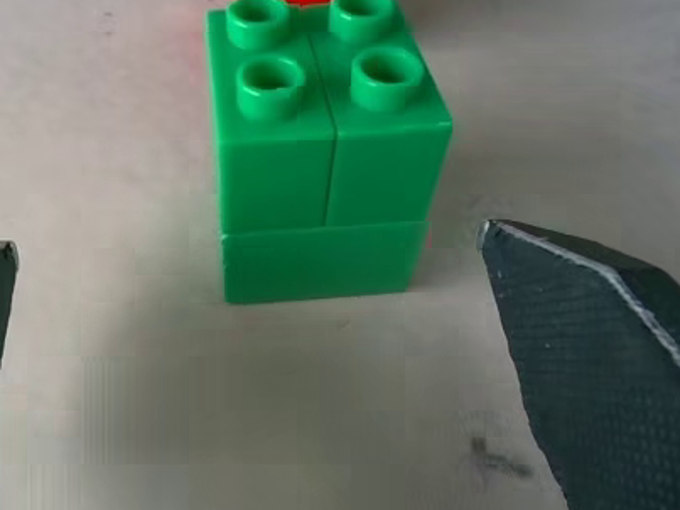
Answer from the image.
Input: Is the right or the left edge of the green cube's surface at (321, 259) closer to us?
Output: Left.
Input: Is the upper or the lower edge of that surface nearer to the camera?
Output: Upper.
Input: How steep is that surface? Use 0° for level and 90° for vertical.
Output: 87 degrees.
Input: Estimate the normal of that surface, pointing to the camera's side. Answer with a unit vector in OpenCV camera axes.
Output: x=0.16, y=0.75, z=-0.64
